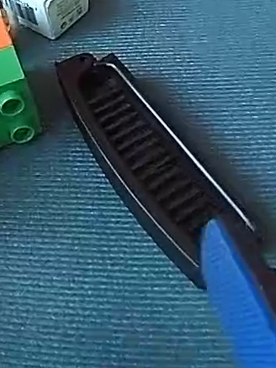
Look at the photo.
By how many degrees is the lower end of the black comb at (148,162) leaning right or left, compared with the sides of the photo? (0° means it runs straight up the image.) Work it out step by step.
Ends: lower (221,274); upper (74,51)
Result: Right by 33°
